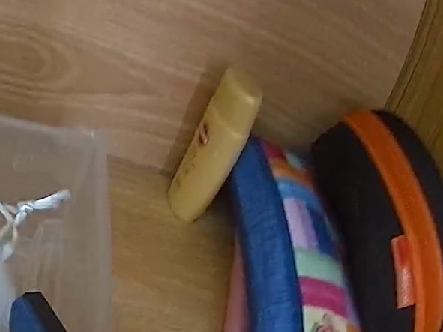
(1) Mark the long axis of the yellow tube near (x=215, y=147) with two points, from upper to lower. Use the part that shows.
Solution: (x=245, y=74) and (x=178, y=218)
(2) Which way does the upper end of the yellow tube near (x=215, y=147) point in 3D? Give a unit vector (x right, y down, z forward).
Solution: x=0.44, y=-0.77, z=-0.47
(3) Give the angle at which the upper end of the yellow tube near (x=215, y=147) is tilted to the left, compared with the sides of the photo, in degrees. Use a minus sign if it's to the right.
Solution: -25
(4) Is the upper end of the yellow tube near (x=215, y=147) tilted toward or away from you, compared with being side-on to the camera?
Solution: Toward.
